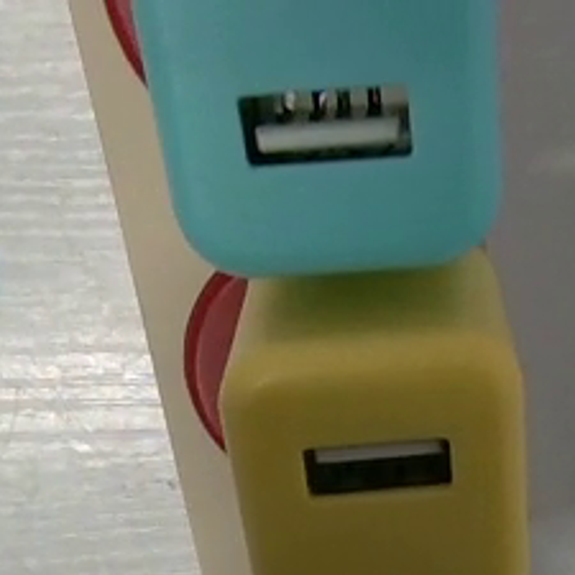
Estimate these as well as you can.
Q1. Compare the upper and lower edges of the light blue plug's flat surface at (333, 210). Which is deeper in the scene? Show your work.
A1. Normal (right, down, forward): (-0.12, 0.33, -0.94)
Result: Lower

